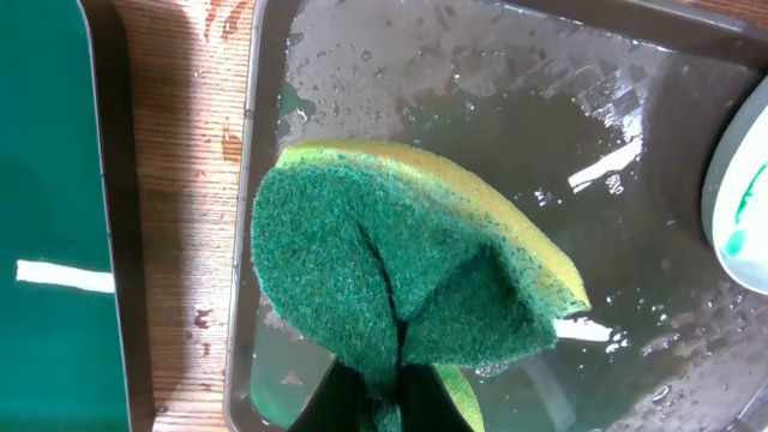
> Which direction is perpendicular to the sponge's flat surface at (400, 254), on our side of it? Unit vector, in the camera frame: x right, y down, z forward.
(-0.07, 0.13, -0.99)
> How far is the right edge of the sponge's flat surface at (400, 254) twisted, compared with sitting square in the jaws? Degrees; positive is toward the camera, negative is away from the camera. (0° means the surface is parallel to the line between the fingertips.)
4
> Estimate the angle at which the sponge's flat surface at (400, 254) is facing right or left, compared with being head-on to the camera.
Left by 2°
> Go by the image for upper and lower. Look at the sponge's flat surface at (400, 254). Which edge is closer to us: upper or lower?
Upper
